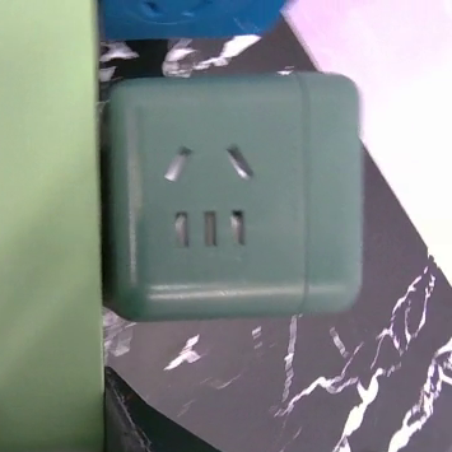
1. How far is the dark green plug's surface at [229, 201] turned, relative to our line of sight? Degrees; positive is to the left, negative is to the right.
-21
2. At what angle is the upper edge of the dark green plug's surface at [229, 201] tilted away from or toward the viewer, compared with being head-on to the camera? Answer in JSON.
{"direction": "away", "degrees": 9}
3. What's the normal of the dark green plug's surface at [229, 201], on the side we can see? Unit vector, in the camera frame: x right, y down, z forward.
x=0.35, y=-0.11, z=-0.93
